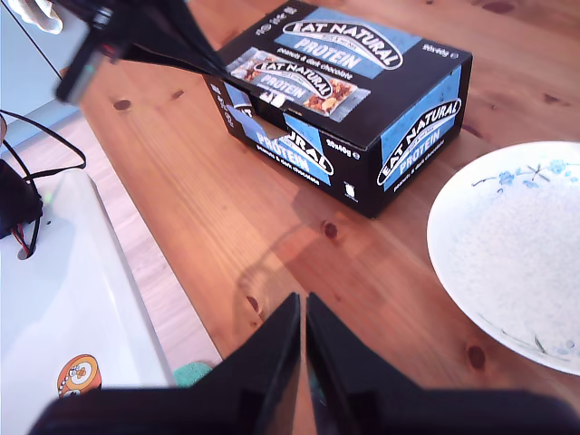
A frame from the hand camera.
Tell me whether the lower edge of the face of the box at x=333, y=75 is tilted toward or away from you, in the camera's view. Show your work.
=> Normal (right, down, forward): [-0.22, -0.59, -0.78]
Result: Toward me
